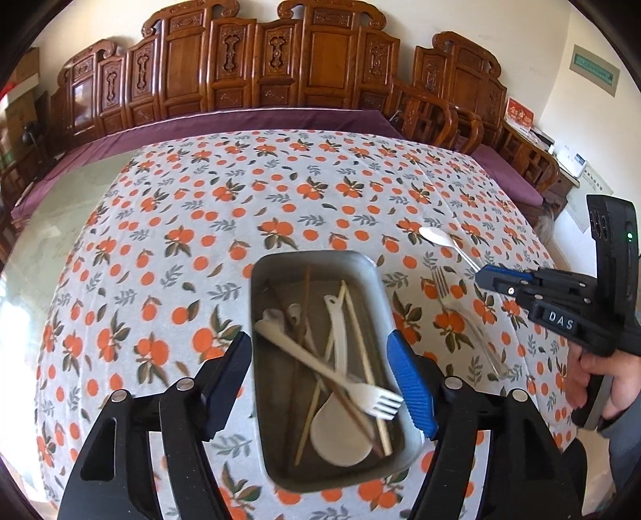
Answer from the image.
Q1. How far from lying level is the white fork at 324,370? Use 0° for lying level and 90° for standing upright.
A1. 1°

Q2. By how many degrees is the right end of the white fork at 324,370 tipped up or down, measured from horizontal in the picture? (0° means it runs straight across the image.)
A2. down by 34°

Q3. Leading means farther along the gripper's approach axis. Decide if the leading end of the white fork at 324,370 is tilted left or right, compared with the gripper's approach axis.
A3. left

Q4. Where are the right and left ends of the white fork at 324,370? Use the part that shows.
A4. 396,413 and 256,321

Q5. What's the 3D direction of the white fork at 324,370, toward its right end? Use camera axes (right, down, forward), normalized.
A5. x=0.82, y=0.50, z=-0.27

